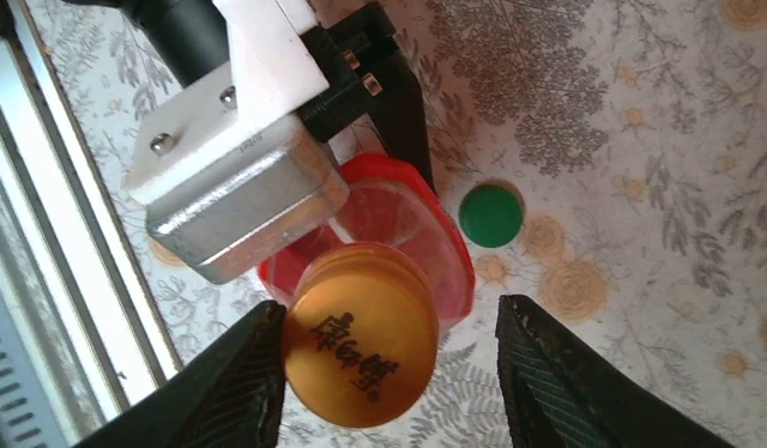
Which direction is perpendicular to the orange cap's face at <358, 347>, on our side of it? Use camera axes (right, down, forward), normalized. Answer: [0.03, 0.16, -0.99]
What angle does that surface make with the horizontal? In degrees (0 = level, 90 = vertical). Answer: 2 degrees
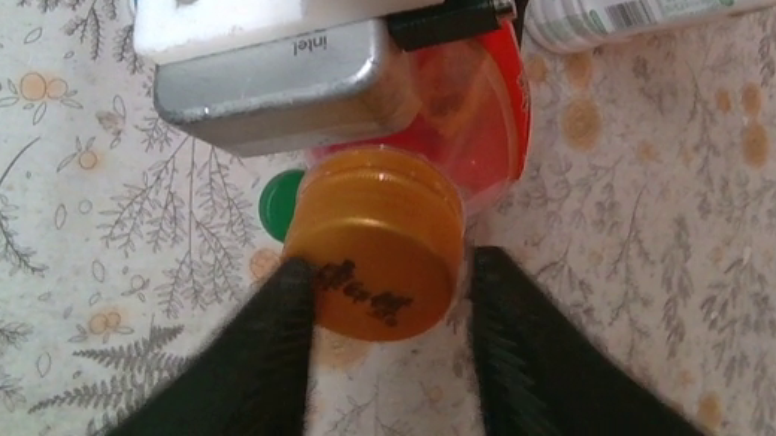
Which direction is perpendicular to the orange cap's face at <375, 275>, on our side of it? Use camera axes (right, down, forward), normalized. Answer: [-0.07, 0.62, -0.78]
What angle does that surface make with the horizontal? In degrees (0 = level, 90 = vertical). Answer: 43 degrees
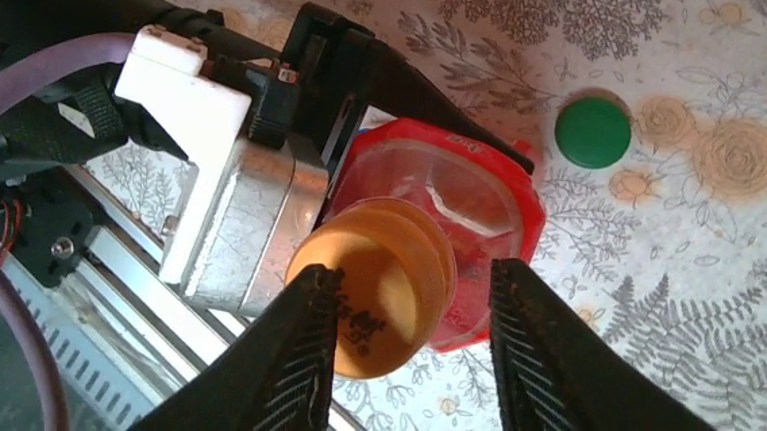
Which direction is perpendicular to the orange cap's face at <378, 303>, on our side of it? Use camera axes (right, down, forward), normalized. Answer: [-0.43, 0.07, -0.90]
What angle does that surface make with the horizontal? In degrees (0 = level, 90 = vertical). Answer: 10 degrees
